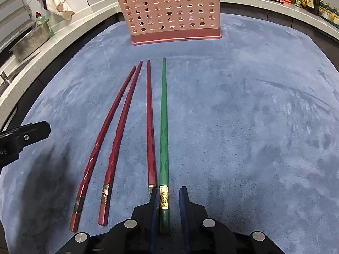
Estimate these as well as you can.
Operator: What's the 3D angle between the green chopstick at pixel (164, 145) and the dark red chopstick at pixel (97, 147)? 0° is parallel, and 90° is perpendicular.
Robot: 11 degrees.
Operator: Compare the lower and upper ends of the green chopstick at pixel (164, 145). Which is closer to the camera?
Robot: The lower end.
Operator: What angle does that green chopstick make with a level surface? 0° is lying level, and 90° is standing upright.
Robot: 1 degree.
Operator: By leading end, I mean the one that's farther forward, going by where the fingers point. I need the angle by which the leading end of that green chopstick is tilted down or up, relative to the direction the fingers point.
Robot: 47 degrees up.
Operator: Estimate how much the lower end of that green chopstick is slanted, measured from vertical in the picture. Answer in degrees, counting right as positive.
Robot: 0
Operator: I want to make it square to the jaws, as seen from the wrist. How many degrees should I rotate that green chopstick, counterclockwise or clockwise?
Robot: Turn it 2 degrees clockwise.
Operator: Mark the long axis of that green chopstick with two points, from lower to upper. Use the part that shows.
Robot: (164, 234) and (164, 57)
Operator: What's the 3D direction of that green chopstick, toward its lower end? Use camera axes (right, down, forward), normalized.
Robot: x=0.02, y=0.80, z=-0.60
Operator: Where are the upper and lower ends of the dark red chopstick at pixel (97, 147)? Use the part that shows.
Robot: (135, 66) and (72, 232)
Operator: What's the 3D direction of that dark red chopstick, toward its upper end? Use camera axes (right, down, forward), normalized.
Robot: x=0.17, y=-0.81, z=0.56
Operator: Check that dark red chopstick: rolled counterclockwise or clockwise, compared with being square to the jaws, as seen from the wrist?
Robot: Clockwise.
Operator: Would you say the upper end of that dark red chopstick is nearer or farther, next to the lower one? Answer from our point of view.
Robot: Farther.
